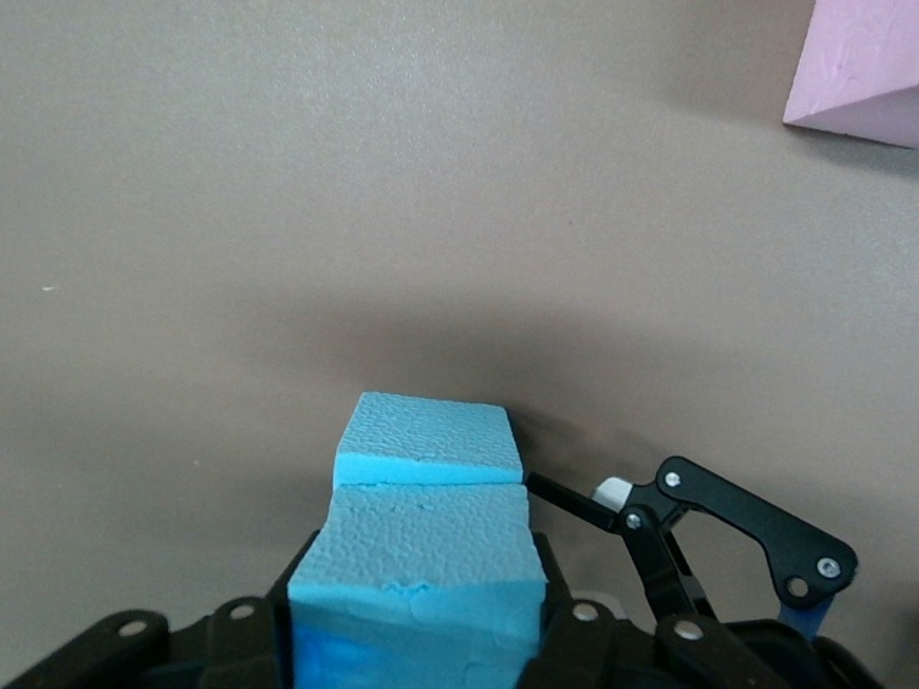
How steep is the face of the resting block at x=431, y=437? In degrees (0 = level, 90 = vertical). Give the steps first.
Normal (right, down, forward): x=0.12, y=-0.97, z=-0.22
Up: x=0.03, y=0.24, z=-0.97
Result: 89°
